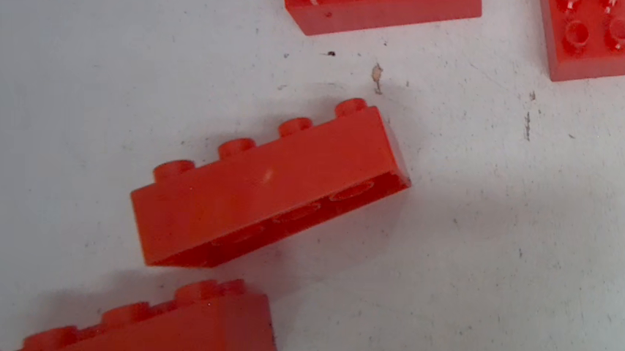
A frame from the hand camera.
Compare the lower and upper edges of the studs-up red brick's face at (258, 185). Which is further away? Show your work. Normal (right, down, forward): (-0.29, -0.18, -0.94)
Result: Upper
